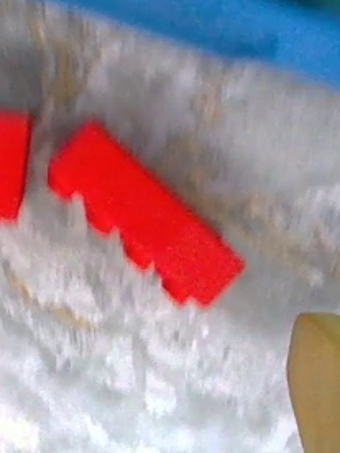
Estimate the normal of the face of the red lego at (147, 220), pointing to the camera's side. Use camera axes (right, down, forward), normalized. [0.16, 0.25, -0.96]
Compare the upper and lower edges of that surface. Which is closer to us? The upper edge
